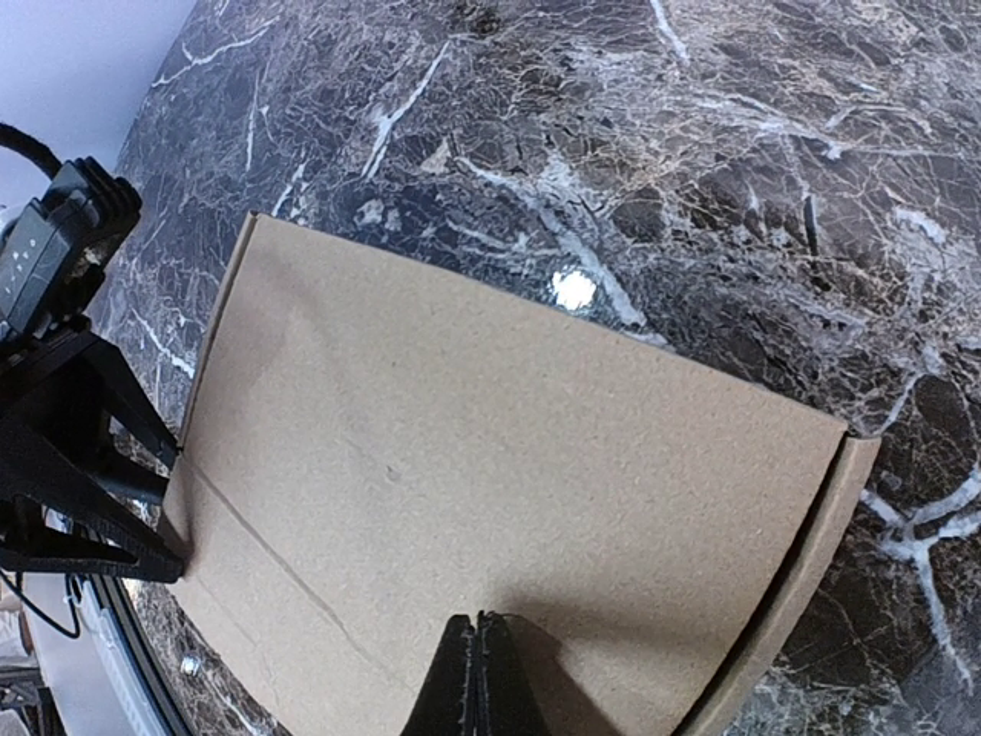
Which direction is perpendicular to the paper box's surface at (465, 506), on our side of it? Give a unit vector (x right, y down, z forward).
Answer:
[-0.52, -0.12, -0.84]
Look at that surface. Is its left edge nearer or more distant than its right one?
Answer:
more distant
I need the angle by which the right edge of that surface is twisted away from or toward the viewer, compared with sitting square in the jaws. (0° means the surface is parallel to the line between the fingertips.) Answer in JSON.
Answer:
{"direction": "toward", "degrees": 33}
